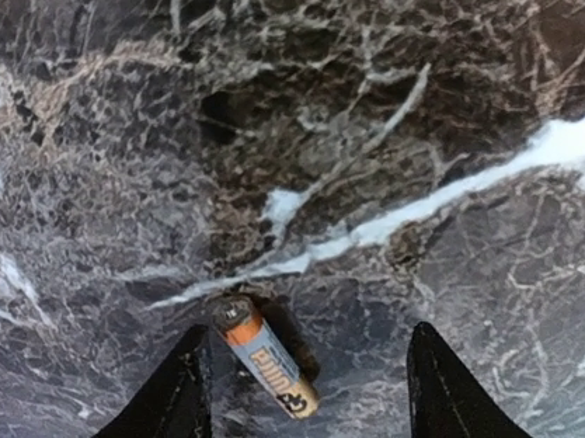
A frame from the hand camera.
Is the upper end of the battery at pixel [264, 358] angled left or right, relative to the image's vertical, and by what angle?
38° left

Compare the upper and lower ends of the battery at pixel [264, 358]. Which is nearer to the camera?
Upper

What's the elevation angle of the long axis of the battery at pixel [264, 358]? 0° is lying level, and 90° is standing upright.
3°

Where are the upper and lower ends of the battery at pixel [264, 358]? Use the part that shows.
[220, 300] and [311, 415]

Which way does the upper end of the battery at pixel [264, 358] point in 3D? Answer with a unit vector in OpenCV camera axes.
x=-0.40, y=-0.75, z=-0.52

